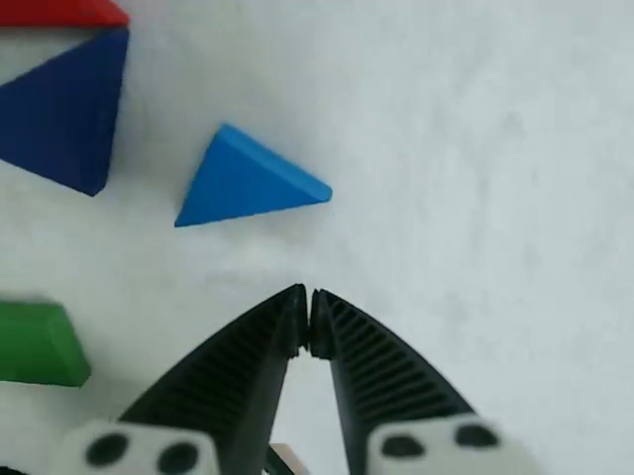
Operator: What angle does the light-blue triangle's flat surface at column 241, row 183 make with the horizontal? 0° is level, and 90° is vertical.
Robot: 4°
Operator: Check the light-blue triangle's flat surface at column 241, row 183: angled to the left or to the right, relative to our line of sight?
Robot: Left
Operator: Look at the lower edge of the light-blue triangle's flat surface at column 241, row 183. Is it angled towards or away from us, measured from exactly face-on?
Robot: Away
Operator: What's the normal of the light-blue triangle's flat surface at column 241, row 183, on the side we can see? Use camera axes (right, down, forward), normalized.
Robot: [-0.20, 0.52, -0.83]
